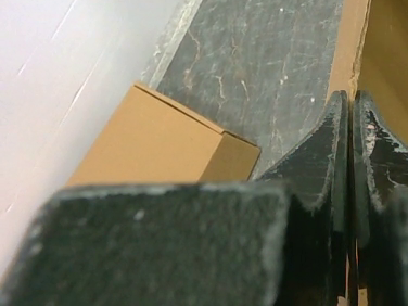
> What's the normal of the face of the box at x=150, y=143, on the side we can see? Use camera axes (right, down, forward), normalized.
(-0.64, -0.29, -0.72)
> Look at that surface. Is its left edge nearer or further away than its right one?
Further away
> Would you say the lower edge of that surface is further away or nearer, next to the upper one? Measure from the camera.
Nearer
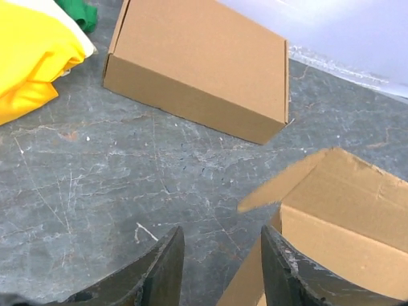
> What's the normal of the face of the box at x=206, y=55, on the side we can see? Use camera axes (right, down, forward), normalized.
(0.40, -0.42, -0.82)
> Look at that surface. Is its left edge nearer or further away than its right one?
Nearer
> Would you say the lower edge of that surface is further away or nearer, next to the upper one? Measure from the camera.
Nearer
